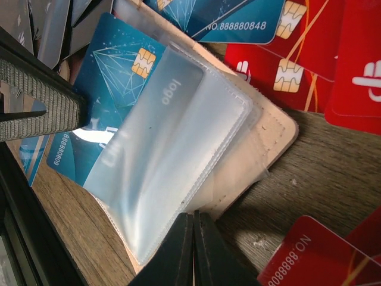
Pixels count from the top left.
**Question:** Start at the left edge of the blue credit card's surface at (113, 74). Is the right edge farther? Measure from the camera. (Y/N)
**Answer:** N

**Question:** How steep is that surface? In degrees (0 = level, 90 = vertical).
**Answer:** 26°

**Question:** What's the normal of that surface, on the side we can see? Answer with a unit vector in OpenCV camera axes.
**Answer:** (-0.27, 0.24, -0.93)

